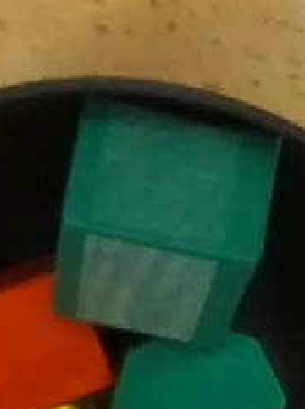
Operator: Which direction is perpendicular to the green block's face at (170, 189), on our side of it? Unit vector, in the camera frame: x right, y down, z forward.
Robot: (0.12, -0.18, -0.98)
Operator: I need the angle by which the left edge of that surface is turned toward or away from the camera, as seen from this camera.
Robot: toward the camera by 8 deg
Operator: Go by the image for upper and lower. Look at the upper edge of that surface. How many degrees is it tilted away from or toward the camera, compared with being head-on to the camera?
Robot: away from the camera by 11 deg
